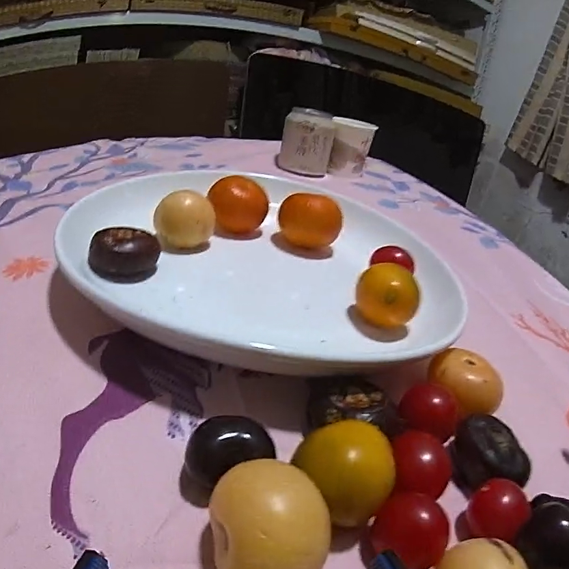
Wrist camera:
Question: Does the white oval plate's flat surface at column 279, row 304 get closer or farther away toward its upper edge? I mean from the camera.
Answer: farther away

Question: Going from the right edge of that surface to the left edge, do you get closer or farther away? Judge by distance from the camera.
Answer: closer

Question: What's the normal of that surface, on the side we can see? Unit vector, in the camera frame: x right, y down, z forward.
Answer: x=0.20, y=-0.86, z=-0.47

